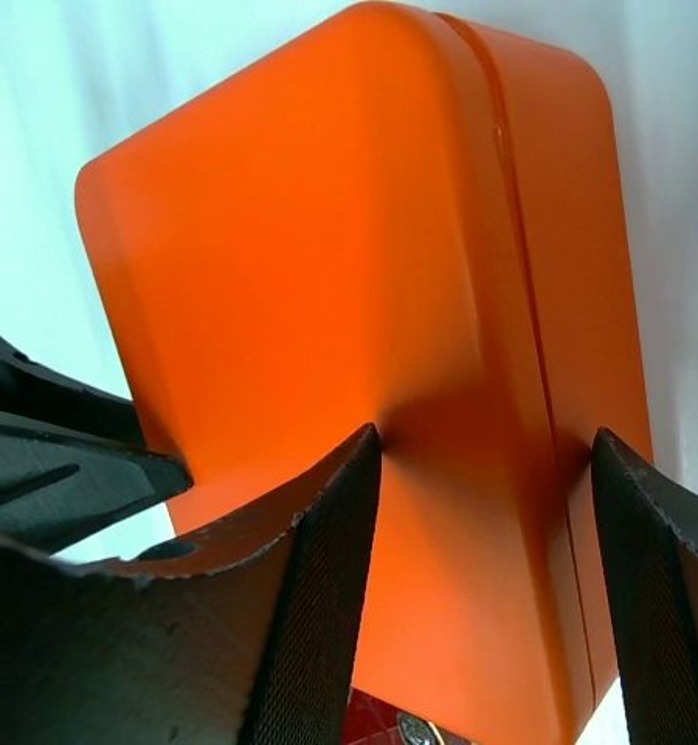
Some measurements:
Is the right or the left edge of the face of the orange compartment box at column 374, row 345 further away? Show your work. Normal (right, down, forward): x=-0.73, y=0.29, z=-0.62
Result: The left edge
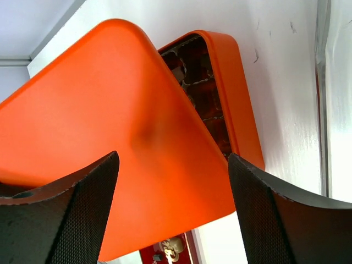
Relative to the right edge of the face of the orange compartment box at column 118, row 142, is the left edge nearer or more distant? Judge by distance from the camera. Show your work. Normal (right, down, forward): x=-0.12, y=0.43, z=-0.90
Result: More distant
